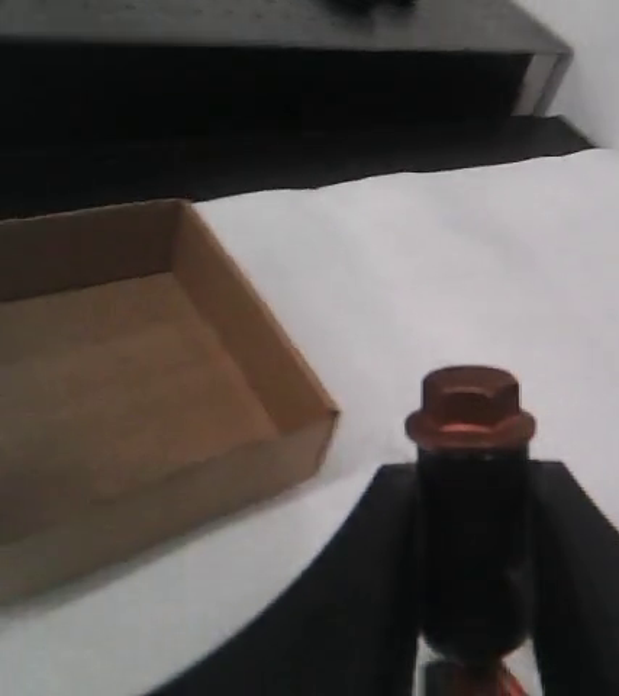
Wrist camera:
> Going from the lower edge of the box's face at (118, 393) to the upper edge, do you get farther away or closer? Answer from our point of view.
Farther away
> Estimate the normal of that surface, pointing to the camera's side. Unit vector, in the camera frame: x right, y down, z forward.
x=0.21, y=-0.63, z=-0.75
